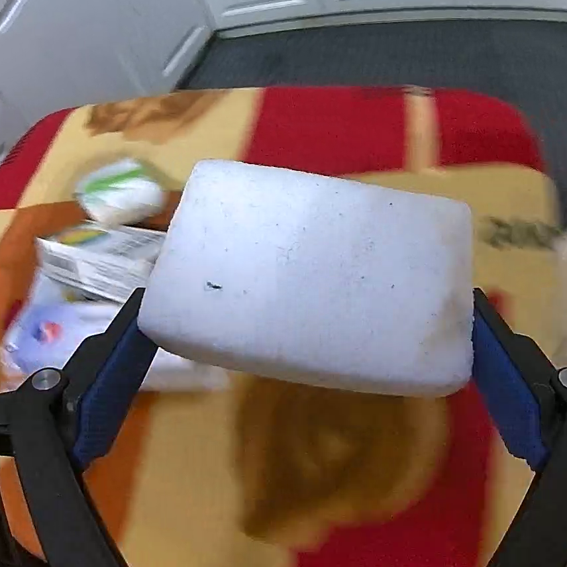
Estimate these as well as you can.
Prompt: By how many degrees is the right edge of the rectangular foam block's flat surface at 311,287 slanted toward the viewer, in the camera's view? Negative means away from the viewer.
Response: -4

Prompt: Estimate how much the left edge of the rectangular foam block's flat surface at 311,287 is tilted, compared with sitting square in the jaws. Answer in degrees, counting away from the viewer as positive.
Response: -2

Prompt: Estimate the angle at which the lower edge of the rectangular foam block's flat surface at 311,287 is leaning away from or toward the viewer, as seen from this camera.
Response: Toward the viewer by 17°

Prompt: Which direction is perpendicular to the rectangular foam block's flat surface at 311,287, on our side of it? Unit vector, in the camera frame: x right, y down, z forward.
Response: (0.01, -0.30, -0.95)

